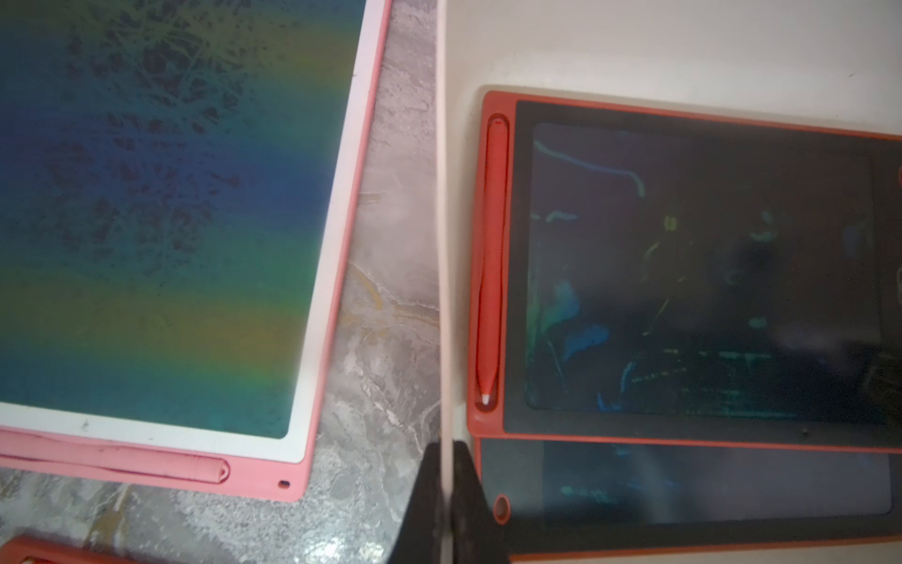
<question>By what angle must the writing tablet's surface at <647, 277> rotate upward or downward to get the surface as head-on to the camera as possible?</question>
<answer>Turn it 2 degrees down</answer>
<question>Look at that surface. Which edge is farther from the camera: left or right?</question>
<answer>Right</answer>
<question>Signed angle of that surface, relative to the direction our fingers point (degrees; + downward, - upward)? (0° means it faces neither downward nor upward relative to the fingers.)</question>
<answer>-28</answer>
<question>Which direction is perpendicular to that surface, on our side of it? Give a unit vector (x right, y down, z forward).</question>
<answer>[0.10, -0.01, -1.00]</answer>
